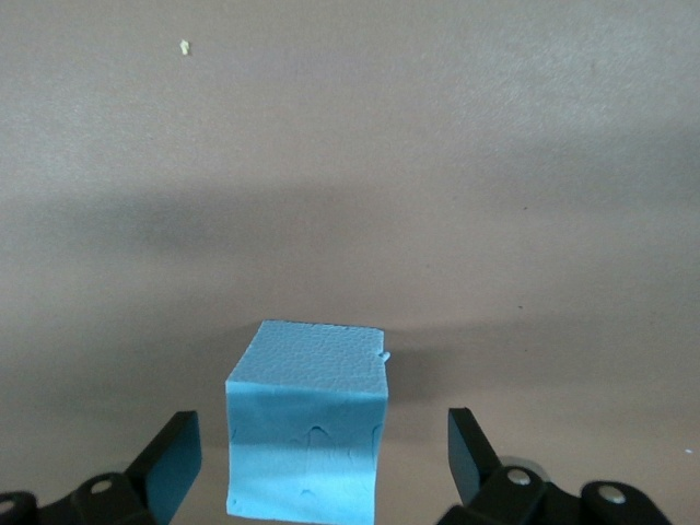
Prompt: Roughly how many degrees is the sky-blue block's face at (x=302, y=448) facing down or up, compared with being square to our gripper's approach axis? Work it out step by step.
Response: Normal (right, down, forward): x=-0.07, y=0.22, z=-0.97
Fingers: x=0.00, y=-0.11, z=0.99
Result: 7° down

